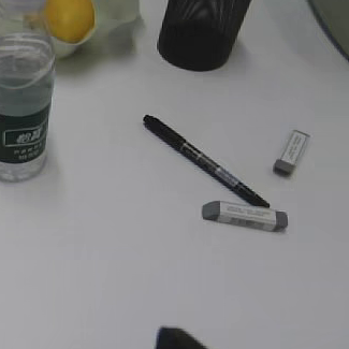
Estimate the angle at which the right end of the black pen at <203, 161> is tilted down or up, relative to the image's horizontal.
36 deg down
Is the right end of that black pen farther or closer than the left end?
closer
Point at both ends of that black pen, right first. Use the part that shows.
<267, 208> and <144, 117>
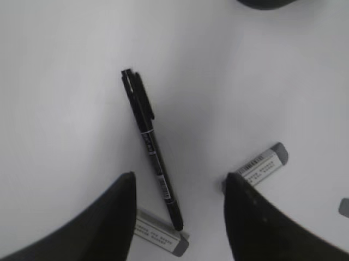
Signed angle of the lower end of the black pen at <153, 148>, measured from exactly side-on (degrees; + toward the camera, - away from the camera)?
-19
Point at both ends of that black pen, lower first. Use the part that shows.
<179, 230> and <128, 69>
